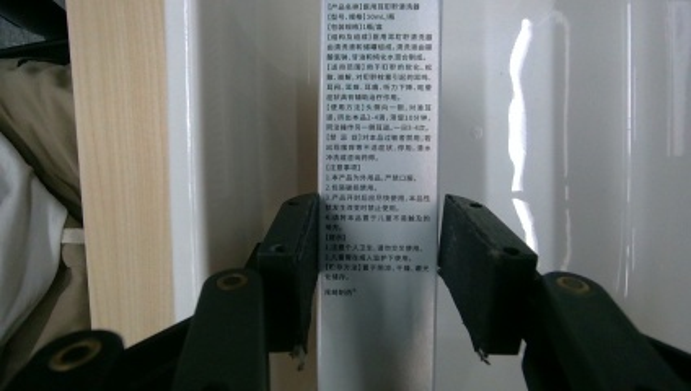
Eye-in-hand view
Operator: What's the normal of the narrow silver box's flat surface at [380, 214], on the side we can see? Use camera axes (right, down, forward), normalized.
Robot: [-0.03, -0.02, -1.00]
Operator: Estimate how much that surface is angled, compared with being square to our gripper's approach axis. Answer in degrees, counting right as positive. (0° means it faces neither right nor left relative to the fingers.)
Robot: -3
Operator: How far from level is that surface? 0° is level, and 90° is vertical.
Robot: 6 degrees
